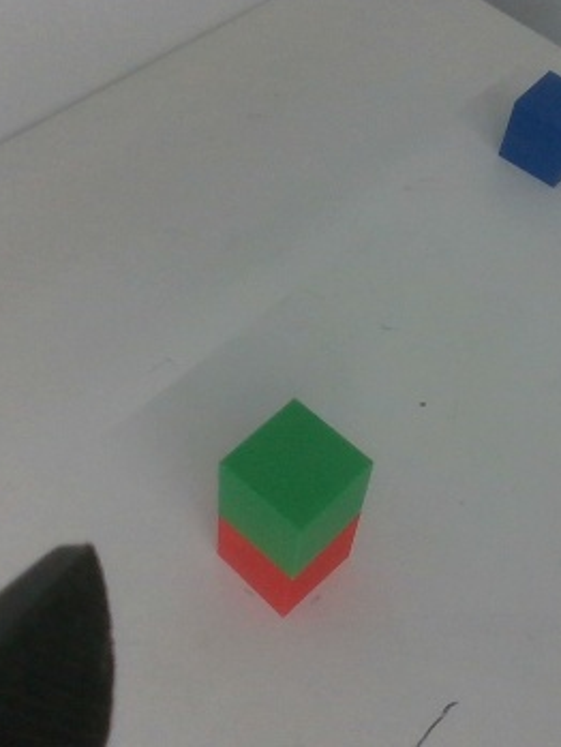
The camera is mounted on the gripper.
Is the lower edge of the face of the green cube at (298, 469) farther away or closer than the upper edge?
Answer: closer
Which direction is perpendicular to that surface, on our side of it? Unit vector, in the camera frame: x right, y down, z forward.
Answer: [0.06, -0.51, -0.86]
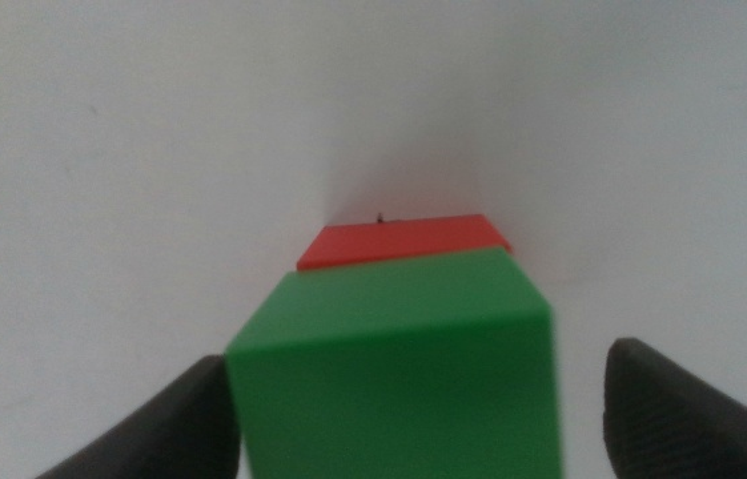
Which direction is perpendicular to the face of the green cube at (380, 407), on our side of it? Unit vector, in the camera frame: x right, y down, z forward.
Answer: [0.04, 0.04, -1.00]
